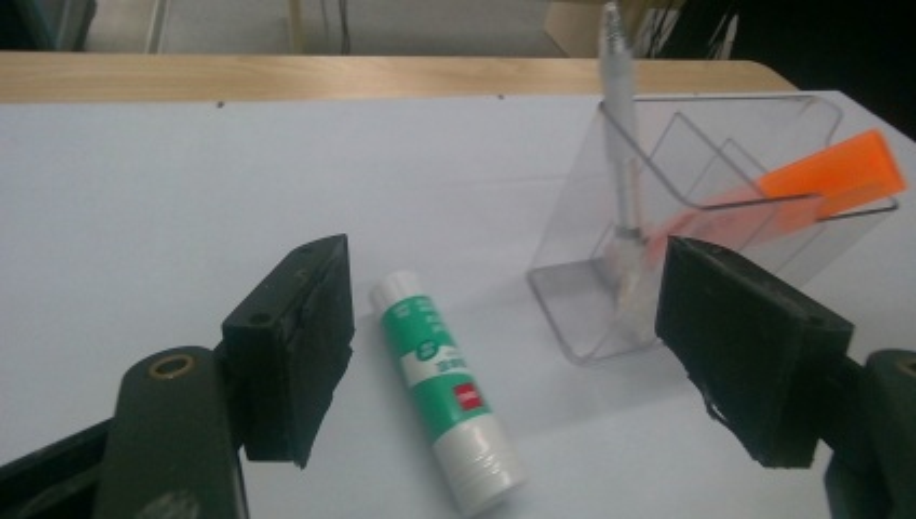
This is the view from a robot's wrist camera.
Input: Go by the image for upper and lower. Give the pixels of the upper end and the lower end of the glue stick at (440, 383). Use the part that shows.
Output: (387, 277) and (499, 500)
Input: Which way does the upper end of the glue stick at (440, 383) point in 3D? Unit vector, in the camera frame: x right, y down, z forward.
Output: x=-0.45, y=-0.73, z=0.51
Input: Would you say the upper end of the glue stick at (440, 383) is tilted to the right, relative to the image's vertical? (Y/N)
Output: N
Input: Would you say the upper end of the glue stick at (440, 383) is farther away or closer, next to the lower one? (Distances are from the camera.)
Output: Farther away.
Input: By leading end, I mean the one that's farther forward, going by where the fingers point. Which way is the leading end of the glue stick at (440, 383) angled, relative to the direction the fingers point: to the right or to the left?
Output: Left.
